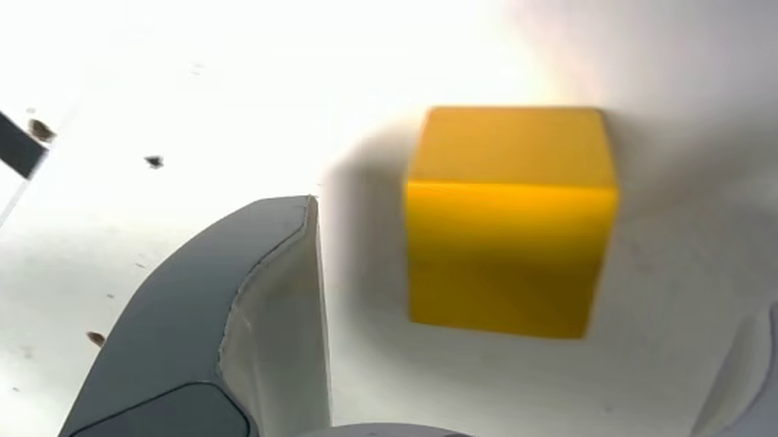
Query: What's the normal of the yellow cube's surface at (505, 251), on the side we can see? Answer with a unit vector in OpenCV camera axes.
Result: [-0.20, 0.50, -0.84]
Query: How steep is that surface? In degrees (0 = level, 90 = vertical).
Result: 4 deg
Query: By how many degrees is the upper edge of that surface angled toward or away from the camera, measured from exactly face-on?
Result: Toward by 33 deg
